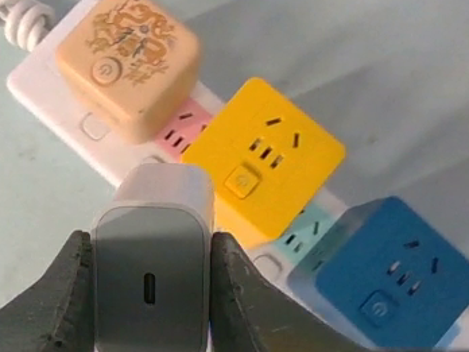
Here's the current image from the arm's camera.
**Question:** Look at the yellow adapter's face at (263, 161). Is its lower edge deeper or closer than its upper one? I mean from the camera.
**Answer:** closer

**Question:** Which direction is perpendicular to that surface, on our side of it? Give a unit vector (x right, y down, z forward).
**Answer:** [0.15, -0.21, -0.97]

